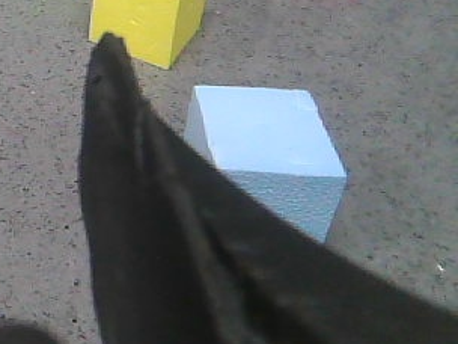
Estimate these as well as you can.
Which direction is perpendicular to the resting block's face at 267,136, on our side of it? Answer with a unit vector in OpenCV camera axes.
(0.19, -0.69, -0.70)
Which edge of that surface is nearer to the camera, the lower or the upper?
Lower.
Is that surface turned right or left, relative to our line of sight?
Right.
